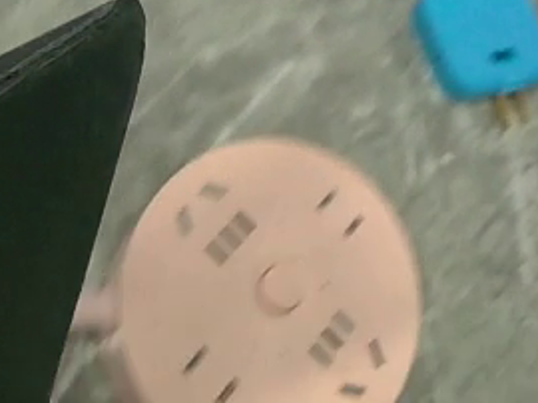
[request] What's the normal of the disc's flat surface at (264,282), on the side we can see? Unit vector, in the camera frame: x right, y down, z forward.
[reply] (0.32, -0.30, -0.90)
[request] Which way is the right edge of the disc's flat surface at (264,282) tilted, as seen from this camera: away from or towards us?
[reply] Away from us.
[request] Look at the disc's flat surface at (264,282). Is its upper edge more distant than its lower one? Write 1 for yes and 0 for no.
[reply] 1
